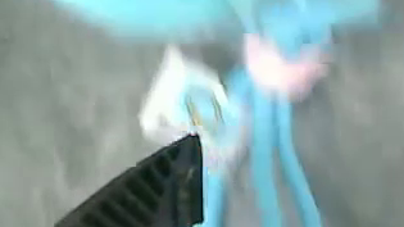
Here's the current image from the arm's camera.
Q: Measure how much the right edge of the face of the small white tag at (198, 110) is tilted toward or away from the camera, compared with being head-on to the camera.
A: 0 deg
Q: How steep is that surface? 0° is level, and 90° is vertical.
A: 2 deg
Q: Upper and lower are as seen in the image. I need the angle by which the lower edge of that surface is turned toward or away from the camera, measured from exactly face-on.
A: 7 deg away from the camera
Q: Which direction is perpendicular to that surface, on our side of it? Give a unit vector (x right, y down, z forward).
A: [0.01, 0.12, -0.99]
